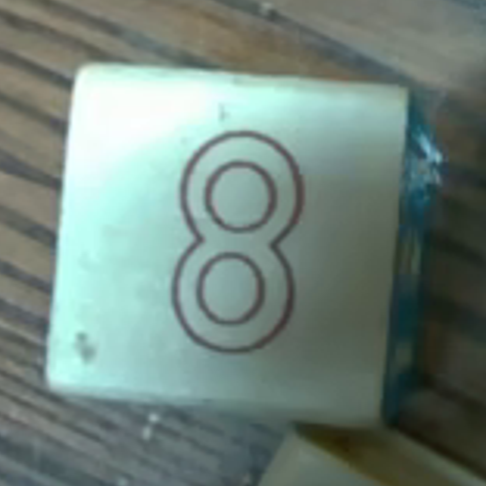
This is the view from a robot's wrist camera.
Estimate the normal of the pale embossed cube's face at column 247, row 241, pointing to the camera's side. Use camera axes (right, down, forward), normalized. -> [-0.21, -0.03, -0.98]
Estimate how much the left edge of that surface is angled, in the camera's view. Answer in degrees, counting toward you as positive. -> -12
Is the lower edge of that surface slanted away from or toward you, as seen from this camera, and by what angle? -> toward by 2 degrees
